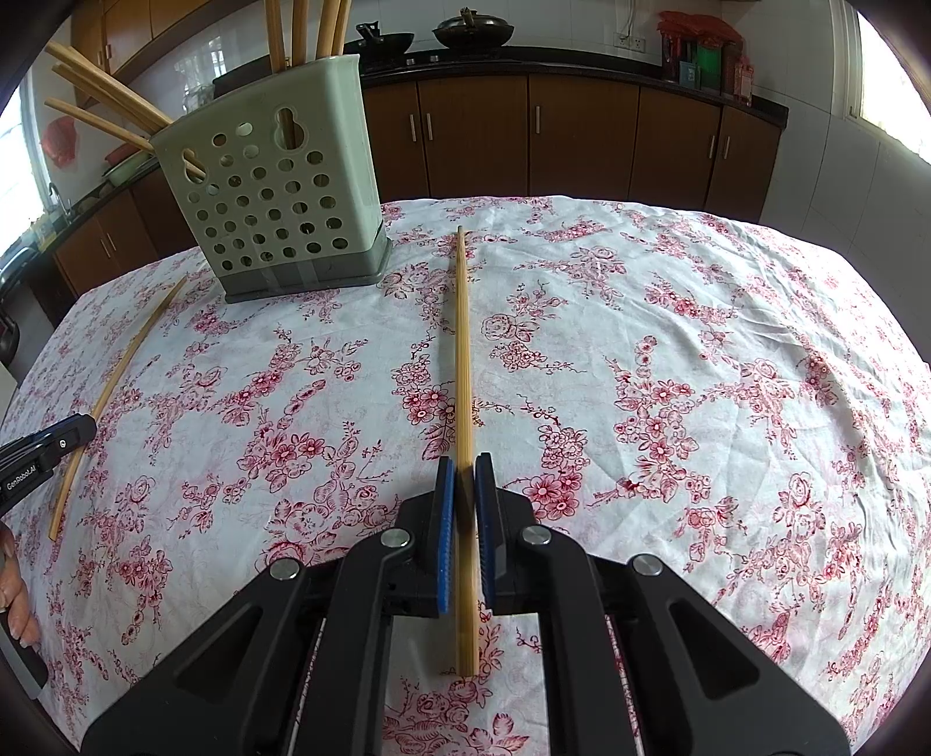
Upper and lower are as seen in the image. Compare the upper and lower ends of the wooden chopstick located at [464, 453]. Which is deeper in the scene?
Upper.

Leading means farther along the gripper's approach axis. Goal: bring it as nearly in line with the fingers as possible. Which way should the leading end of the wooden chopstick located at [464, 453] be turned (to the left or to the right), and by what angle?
Turn it 1° right.

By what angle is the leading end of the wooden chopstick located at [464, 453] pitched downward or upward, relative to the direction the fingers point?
35° up.

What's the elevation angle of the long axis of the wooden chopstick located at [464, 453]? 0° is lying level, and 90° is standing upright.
0°.

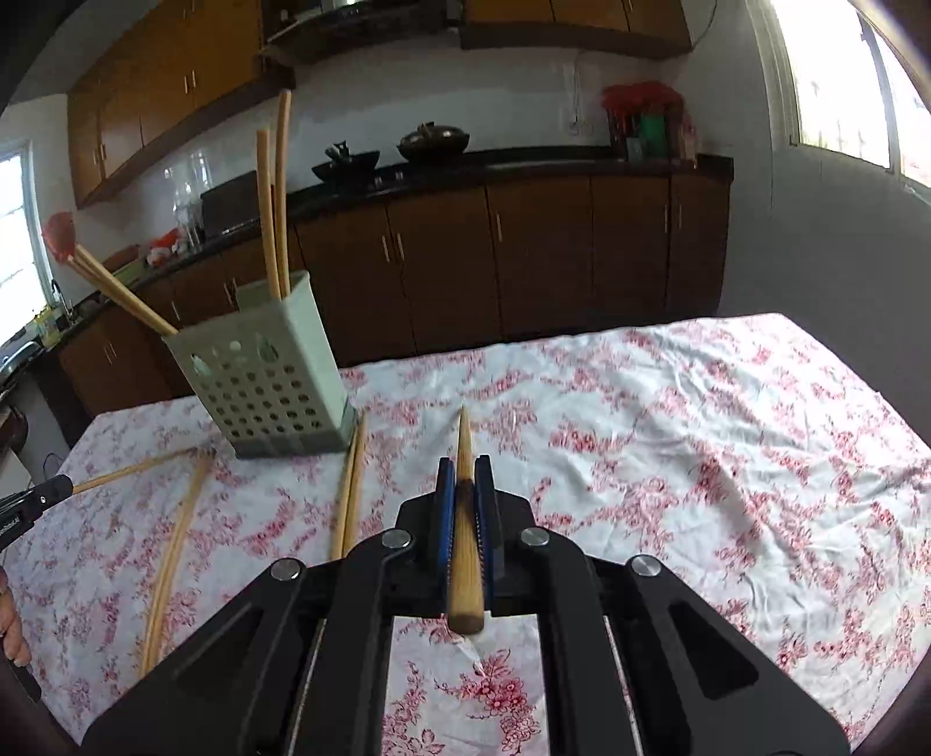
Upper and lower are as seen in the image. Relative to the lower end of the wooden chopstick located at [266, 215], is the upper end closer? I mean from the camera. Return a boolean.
True

